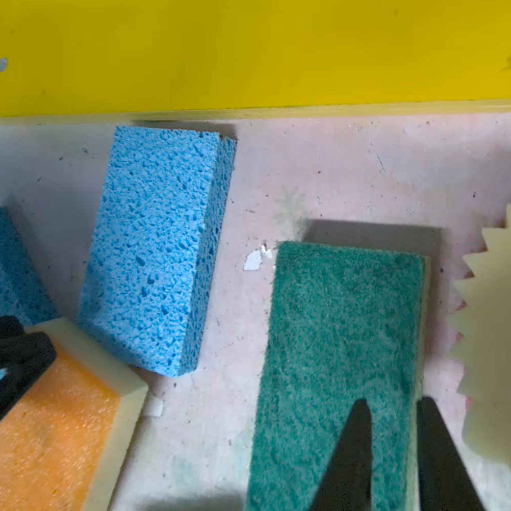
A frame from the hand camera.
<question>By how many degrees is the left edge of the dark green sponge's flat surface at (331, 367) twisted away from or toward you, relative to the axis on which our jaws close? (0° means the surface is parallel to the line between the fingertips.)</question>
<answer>15° away</answer>
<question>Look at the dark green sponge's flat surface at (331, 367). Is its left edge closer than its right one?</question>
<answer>no</answer>
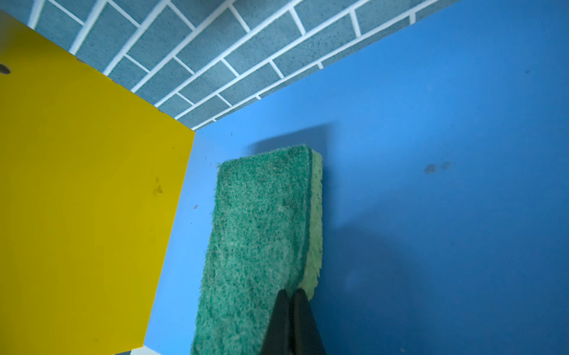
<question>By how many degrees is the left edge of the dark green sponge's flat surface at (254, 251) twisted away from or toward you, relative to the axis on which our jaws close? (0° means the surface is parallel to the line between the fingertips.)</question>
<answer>33° away</answer>
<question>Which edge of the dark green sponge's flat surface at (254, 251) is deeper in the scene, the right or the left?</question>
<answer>left</answer>
